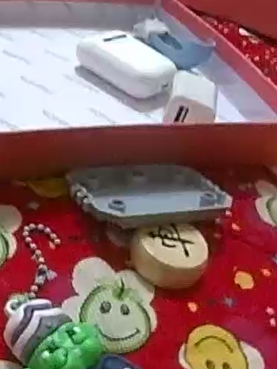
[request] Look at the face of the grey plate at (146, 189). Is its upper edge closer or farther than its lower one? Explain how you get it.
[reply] Normal (right, down, forward): x=0.25, y=-0.83, z=-0.50
Result: farther
